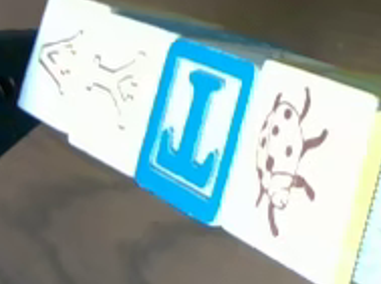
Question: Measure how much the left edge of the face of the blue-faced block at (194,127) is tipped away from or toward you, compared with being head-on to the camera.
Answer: 57° away.

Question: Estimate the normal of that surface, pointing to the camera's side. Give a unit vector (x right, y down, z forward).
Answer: (-0.84, -0.06, -0.55)

